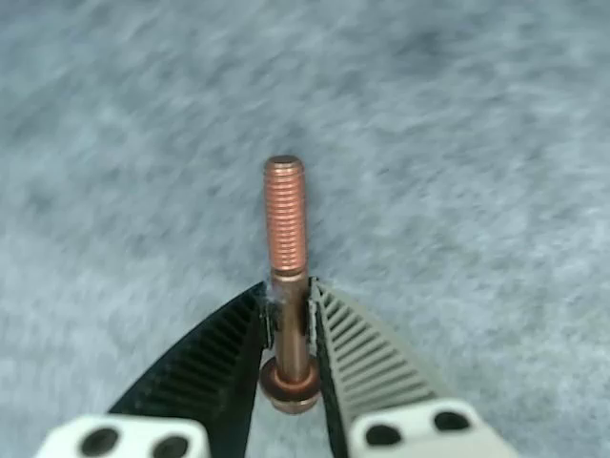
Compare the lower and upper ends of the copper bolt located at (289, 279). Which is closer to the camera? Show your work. Ends: upper (284, 155); lower (295, 412)
Axis, lower to upper (right, down, forward): (-0.03, -0.95, -0.32)
Result: Upper
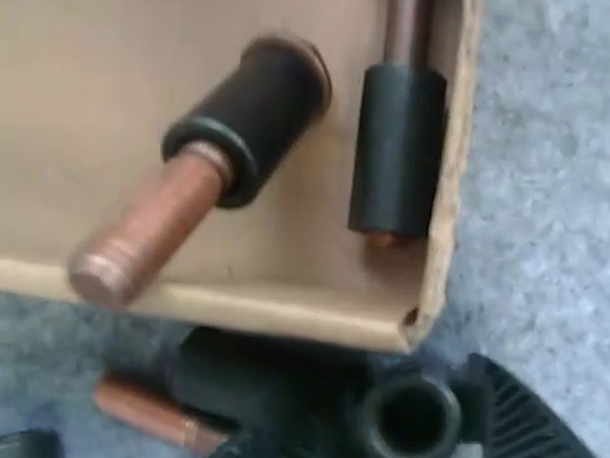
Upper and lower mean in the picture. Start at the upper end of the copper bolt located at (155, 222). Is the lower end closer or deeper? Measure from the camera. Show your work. Ends: lower (89, 302); upper (217, 149)
Axis, upper to lower (right, down, forward): (-0.37, 0.67, -0.65)
Result: Closer
